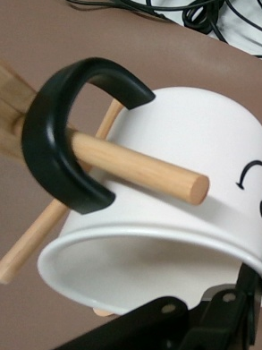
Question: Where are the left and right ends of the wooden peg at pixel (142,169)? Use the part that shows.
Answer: (68,142) and (207,193)

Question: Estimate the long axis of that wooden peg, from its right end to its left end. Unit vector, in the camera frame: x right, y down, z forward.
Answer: x=-0.75, y=-0.31, z=0.59

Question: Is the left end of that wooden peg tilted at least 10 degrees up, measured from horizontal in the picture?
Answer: Yes.

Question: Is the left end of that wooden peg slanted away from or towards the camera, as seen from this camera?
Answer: Away from the camera.

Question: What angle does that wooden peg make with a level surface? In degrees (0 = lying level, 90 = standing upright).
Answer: 16 degrees.

